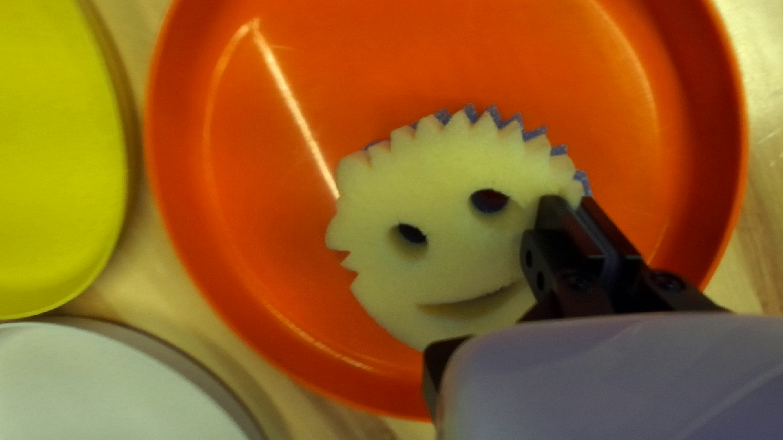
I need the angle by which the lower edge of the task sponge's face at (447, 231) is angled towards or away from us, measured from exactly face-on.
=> 28° away.
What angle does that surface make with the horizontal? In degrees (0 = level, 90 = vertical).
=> 6°.
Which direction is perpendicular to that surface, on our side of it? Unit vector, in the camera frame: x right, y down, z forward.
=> (-0.21, 0.44, -0.87)
